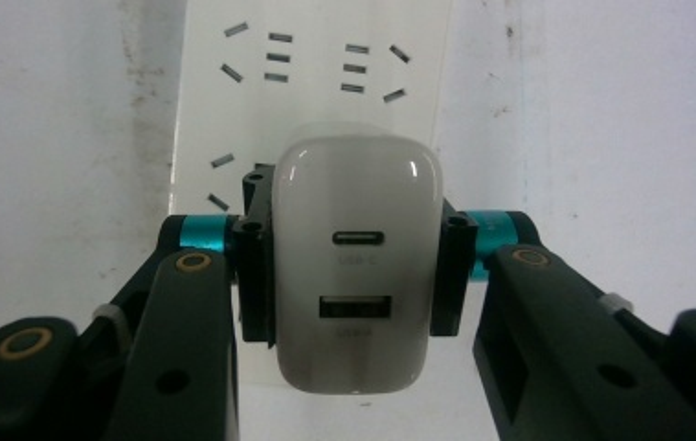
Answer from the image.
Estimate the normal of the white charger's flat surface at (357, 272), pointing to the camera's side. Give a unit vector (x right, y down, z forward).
x=0.10, y=0.24, z=-0.97
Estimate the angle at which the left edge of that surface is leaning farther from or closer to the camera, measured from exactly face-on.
closer by 7°
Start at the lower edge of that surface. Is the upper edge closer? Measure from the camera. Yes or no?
yes
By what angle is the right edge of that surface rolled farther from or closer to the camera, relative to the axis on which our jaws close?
closer by 1°
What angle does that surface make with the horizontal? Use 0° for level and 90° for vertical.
9°
